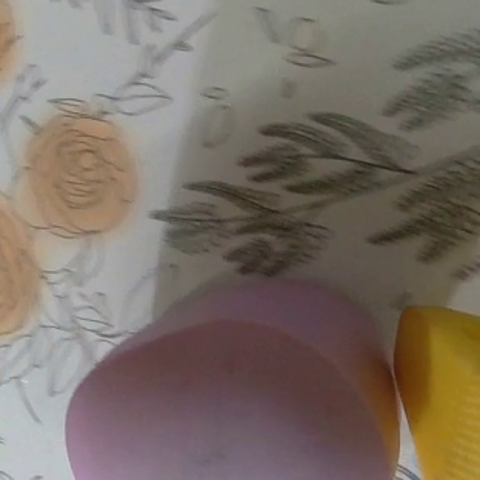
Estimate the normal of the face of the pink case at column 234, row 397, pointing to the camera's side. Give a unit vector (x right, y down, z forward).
(-0.28, 0.22, -0.94)
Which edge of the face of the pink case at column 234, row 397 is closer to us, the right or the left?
Right
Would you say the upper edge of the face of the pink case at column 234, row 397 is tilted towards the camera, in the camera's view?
Yes
